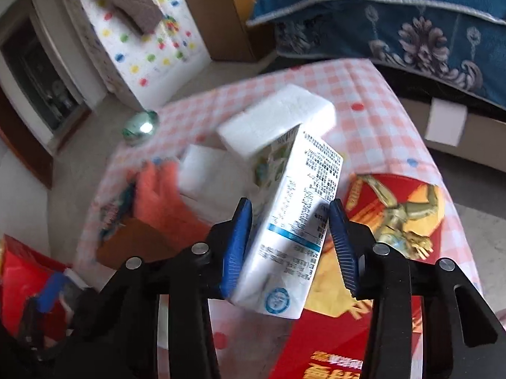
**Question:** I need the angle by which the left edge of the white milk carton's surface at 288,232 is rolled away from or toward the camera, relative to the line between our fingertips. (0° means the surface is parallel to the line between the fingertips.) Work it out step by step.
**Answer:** Normal (right, down, forward): [0.42, -0.20, -0.89]
Line between the fingertips: [0.99, 0.02, -0.16]
Result: 33° toward the camera

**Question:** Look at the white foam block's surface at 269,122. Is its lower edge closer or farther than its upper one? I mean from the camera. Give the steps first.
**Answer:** Normal (right, down, forward): [-0.29, -0.51, -0.81]
Result: closer

